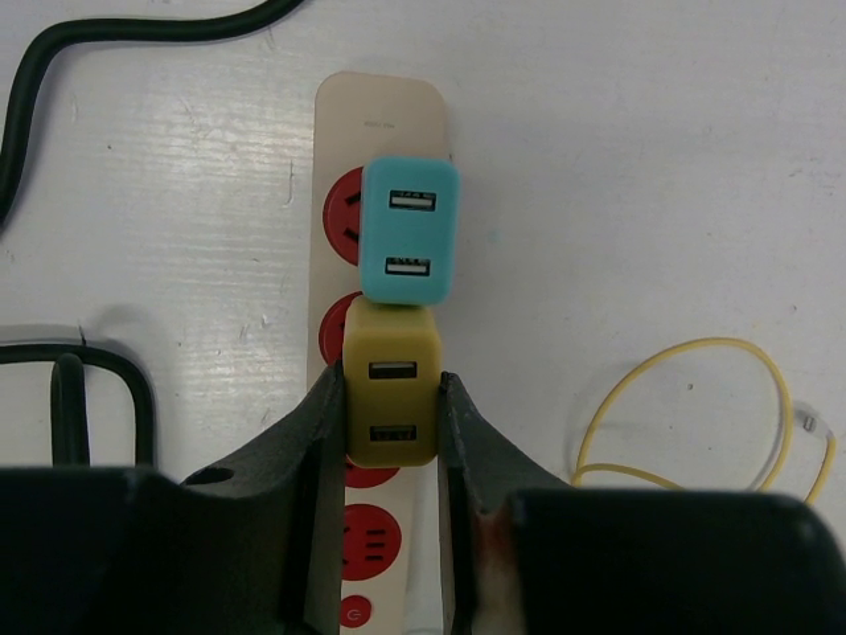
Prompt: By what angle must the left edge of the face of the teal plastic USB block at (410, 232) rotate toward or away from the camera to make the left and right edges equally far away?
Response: turn it away from the camera by 5°

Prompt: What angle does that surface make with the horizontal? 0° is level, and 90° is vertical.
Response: 4°

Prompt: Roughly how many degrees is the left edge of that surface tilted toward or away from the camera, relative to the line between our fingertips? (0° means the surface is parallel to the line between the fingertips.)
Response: toward by 6°

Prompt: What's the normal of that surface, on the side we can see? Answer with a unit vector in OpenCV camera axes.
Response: [0.11, 0.20, -0.97]

